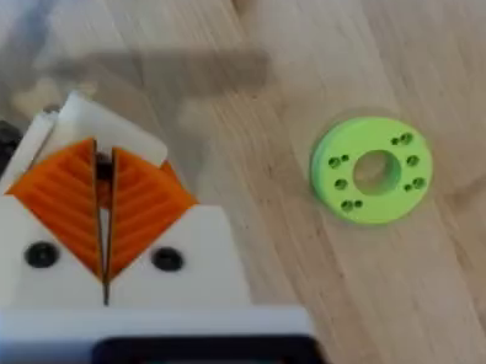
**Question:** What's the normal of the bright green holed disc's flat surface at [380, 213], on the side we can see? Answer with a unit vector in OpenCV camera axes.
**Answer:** (0.25, 0.25, -0.93)

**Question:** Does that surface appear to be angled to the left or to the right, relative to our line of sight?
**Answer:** right

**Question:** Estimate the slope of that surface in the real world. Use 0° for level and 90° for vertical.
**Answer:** 0 degrees

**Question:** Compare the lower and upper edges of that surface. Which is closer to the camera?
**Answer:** upper

